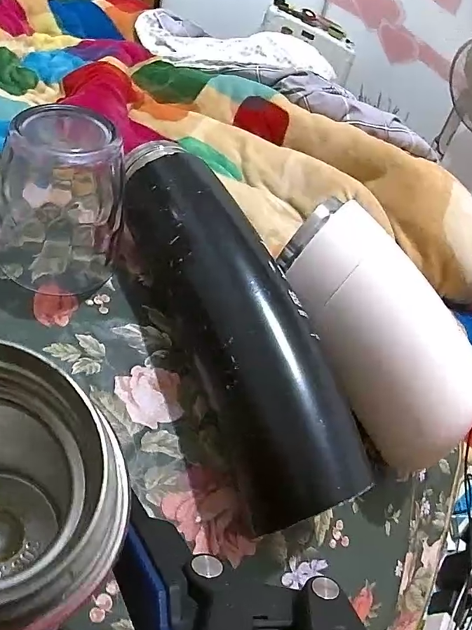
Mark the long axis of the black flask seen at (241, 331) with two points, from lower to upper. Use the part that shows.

(307, 519) and (142, 157)

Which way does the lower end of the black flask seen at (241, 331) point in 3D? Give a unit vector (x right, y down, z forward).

(0.41, 0.81, -0.42)

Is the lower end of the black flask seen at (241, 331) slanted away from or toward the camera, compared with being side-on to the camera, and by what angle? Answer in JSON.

{"direction": "toward", "degrees": 28}

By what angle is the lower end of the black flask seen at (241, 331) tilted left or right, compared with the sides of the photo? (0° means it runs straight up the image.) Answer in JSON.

{"direction": "right", "degrees": 24}

